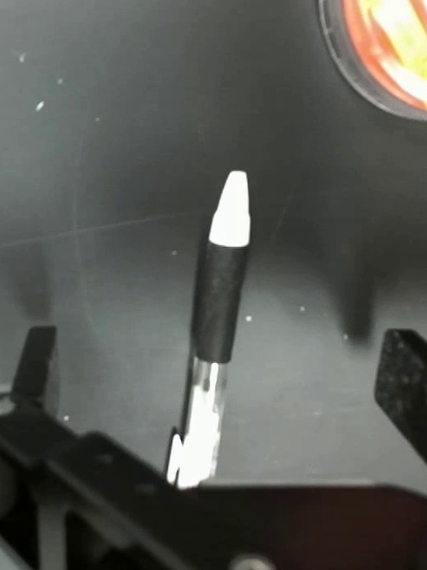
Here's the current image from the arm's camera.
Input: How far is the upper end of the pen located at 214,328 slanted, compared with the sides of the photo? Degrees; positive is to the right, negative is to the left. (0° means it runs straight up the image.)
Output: 8
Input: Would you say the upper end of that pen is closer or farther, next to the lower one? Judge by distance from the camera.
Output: closer
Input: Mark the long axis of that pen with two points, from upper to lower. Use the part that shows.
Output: 237,171 and 190,490
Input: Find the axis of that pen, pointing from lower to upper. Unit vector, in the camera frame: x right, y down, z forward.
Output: [0.14, -0.94, -0.31]
